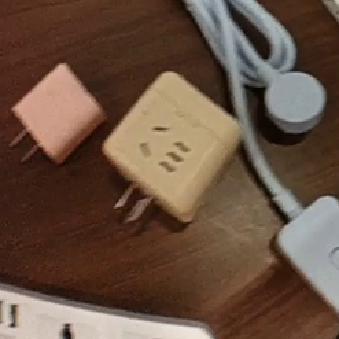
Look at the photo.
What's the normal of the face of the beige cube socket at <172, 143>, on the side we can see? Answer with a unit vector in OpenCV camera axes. (-0.04, -0.21, -0.98)
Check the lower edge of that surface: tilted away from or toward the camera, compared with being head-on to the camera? toward
